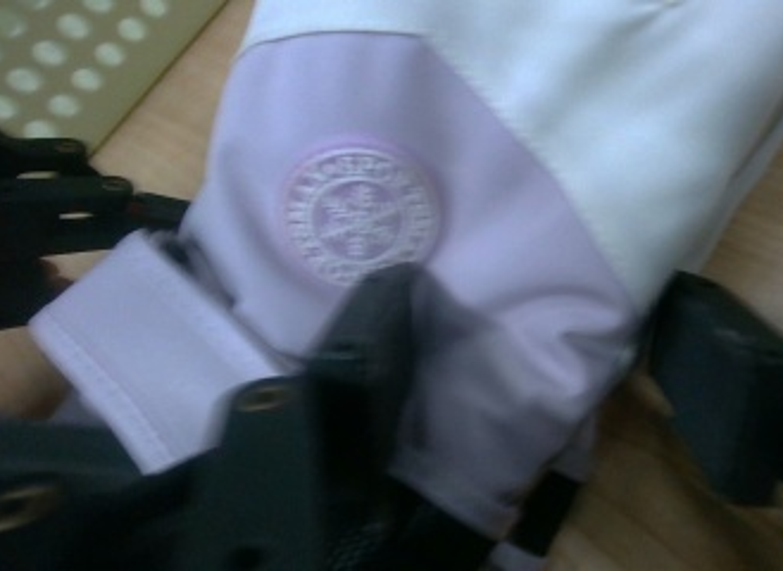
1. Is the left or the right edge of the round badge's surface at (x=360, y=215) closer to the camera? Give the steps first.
Normal (right, down, forward): (-0.29, 0.22, -0.93)
Result: right
